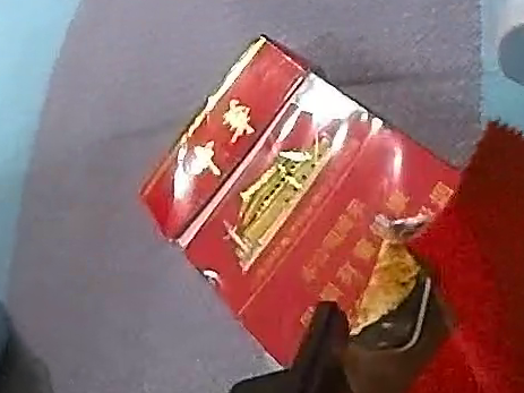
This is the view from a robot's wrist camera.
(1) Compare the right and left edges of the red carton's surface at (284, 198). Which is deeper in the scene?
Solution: Left.
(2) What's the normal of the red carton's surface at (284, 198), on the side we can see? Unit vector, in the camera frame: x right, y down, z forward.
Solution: [-0.59, -0.33, -0.74]
